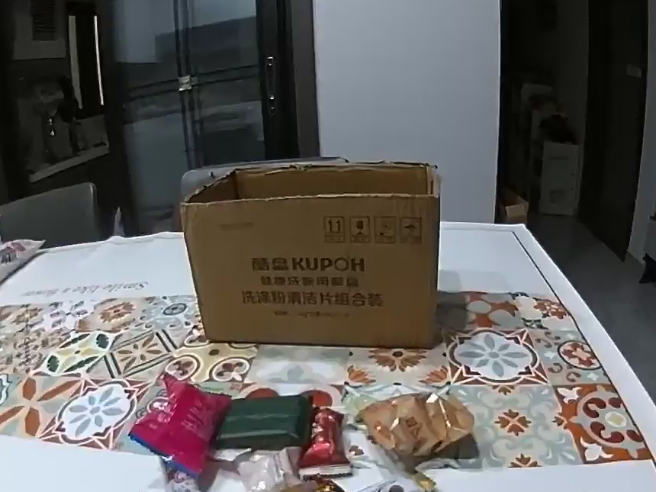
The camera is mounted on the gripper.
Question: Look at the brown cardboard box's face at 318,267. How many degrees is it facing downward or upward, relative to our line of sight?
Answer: downward by 25 deg

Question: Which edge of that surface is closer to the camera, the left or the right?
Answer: the right edge

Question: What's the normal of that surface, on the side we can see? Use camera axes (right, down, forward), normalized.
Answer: (-0.19, 0.38, -0.91)

